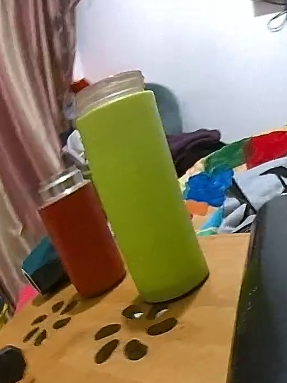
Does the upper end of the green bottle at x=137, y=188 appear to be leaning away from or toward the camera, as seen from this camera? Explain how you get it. Ends: upper x=107, y=77; lower x=177, y=297
Axis, lower to upper (right, down, forward): [-0.33, -0.93, -0.16]
Result: toward
